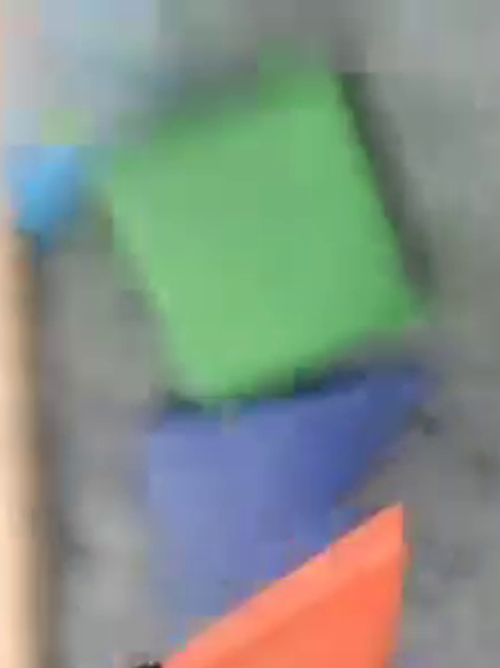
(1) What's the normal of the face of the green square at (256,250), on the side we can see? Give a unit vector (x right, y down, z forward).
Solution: [-0.06, 0.15, -0.99]
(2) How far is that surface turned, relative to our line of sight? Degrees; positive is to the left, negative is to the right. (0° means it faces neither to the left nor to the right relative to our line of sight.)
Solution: 3
